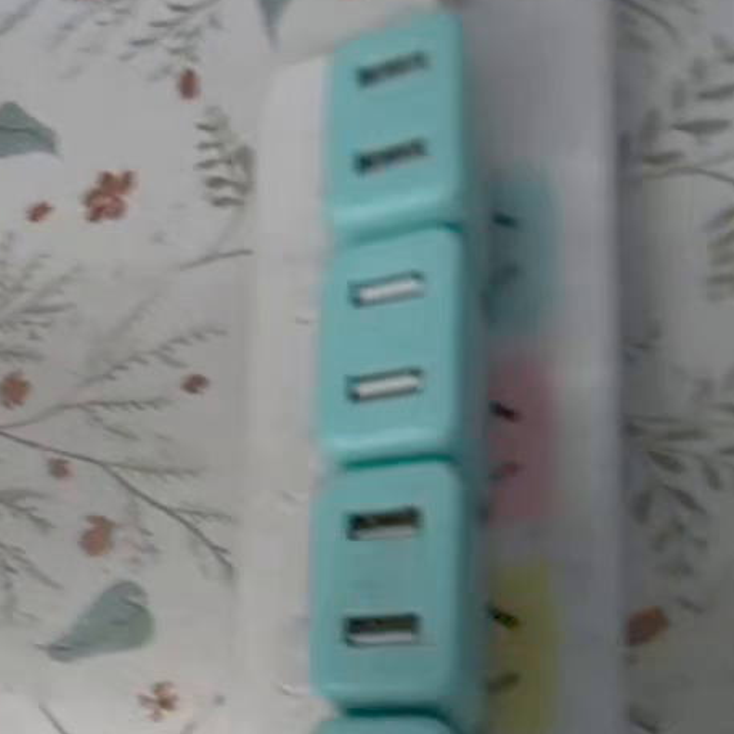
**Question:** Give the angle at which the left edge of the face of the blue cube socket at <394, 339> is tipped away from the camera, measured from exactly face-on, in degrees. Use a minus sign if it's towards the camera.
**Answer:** 14

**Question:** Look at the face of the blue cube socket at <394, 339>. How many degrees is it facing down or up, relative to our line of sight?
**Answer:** Up by 29 deg

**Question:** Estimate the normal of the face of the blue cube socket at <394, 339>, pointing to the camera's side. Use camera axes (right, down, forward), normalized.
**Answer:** (-0.23, -0.46, -0.86)

